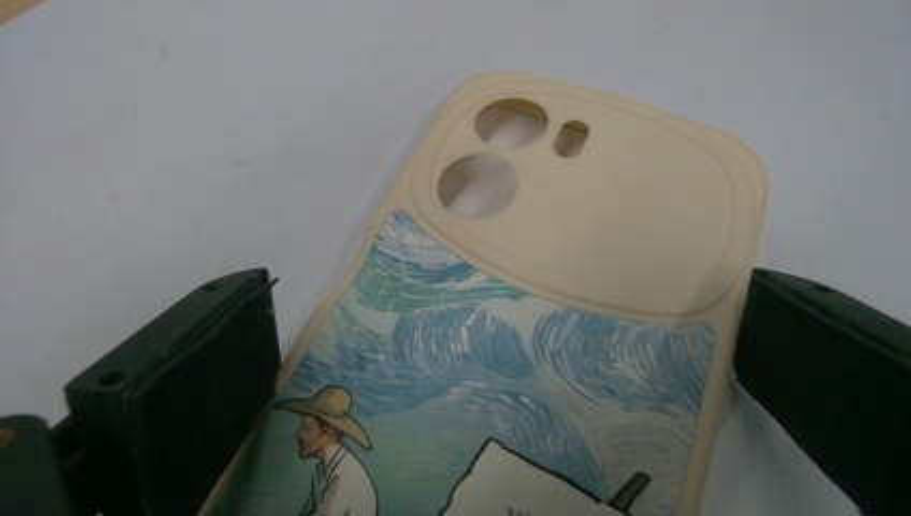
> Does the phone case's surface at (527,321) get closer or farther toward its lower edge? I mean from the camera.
Closer.
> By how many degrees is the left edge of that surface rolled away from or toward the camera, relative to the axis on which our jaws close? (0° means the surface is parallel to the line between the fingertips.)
Away from the camera by 2°.
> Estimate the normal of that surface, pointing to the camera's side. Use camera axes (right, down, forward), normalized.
(-0.04, -0.45, -0.89)
